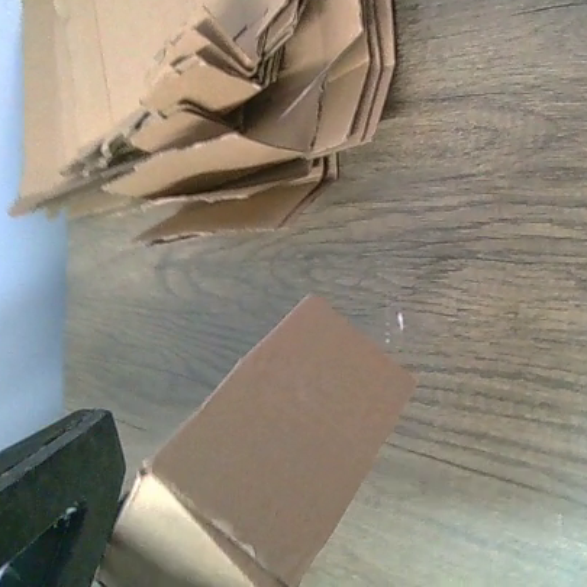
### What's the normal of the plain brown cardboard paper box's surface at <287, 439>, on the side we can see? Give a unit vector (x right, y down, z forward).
[0.40, -0.53, -0.75]

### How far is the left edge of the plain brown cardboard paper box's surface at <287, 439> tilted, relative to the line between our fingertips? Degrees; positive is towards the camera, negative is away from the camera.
30

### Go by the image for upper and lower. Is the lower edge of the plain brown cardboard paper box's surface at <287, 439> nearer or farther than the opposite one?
nearer

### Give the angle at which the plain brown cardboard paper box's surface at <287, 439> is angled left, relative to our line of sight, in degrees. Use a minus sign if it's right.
-25

